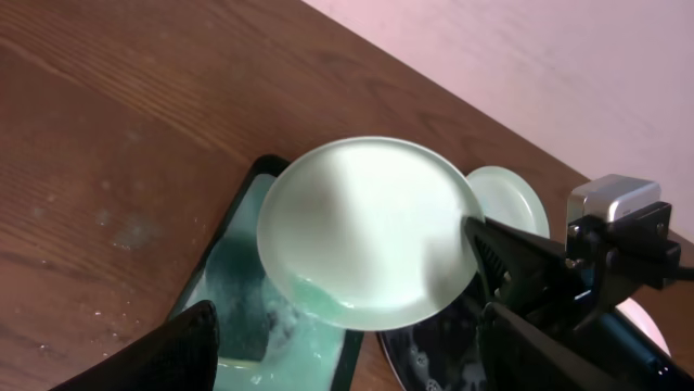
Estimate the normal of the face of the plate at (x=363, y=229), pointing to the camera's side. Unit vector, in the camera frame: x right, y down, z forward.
x=0.02, y=0.30, z=-0.95

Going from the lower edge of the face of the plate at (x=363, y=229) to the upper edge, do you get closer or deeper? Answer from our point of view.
closer

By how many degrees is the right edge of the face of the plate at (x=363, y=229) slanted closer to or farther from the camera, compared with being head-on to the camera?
4° farther from the camera

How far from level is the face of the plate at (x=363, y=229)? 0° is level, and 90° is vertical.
48°

